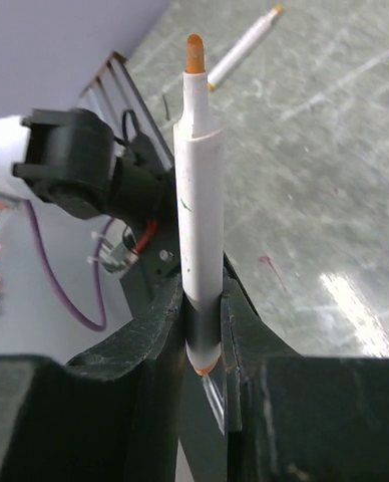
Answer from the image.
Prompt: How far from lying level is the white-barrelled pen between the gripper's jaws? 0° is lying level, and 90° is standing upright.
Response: 39 deg

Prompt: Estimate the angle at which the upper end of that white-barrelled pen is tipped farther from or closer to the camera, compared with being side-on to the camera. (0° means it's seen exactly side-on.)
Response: 36 deg closer to the camera

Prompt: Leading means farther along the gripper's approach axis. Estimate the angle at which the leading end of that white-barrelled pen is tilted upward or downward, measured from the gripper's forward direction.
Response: 74 deg upward

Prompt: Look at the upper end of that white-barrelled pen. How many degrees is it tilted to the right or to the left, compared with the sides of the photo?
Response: 1 deg to the left

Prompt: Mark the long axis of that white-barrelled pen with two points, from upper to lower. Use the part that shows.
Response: (196,34) and (204,374)

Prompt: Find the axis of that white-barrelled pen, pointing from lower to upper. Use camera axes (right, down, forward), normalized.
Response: [-0.03, -0.83, -0.56]

